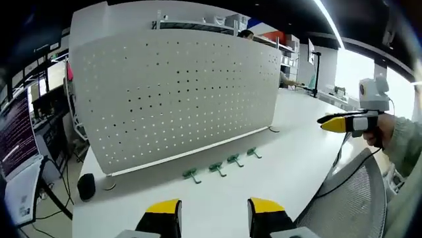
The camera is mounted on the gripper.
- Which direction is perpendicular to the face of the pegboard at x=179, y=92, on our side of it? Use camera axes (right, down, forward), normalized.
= (0.51, 0.34, -0.79)
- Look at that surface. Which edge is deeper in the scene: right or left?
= the right edge
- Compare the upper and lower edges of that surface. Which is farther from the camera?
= the lower edge
